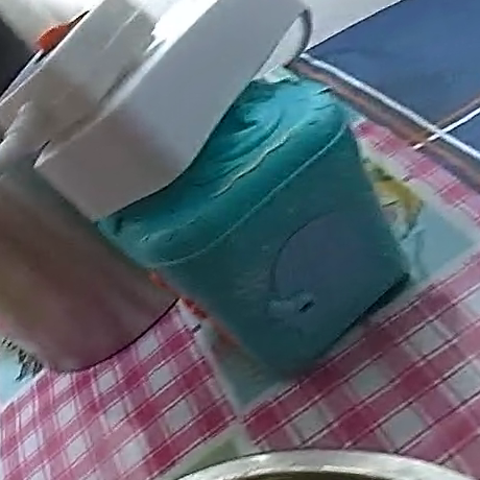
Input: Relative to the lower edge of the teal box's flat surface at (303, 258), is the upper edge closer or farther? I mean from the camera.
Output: Closer
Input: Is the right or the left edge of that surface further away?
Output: Right
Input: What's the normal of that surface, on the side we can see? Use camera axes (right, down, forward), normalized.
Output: [0.51, 0.36, -0.78]
